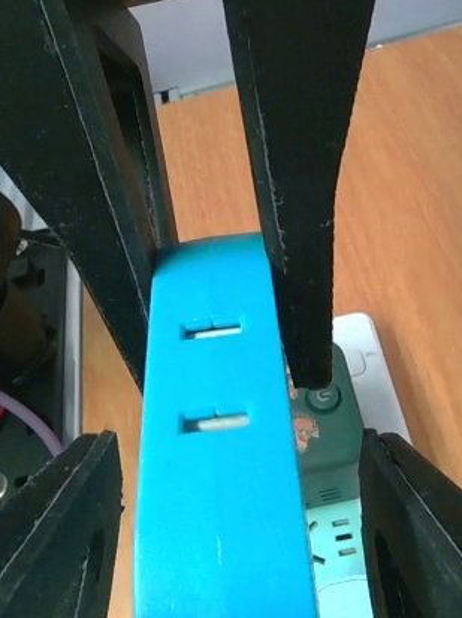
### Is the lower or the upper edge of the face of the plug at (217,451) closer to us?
Lower.

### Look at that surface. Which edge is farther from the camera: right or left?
Left.

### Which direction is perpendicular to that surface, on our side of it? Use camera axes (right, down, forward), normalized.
x=-0.13, y=-0.67, z=-0.73

